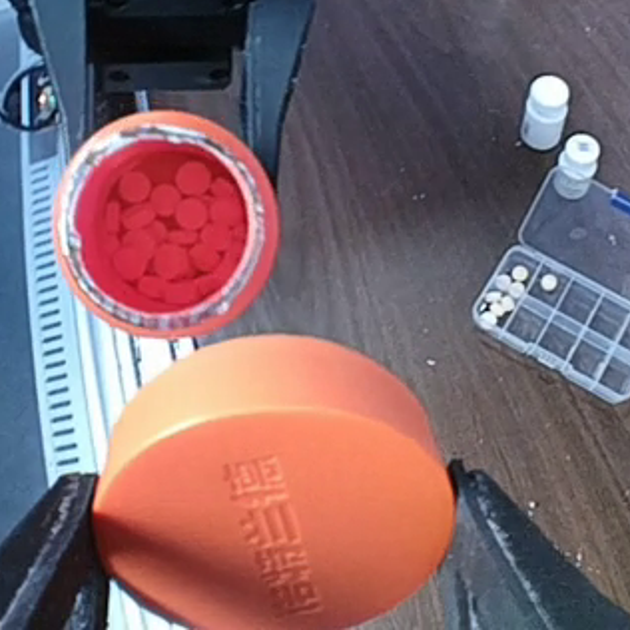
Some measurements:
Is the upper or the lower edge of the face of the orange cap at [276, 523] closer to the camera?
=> the upper edge
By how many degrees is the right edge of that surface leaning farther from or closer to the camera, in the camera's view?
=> farther from the camera by 5 degrees
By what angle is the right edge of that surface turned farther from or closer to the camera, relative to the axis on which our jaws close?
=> farther from the camera by 3 degrees
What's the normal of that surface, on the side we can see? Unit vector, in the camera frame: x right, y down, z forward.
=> [0.12, 0.42, -0.90]
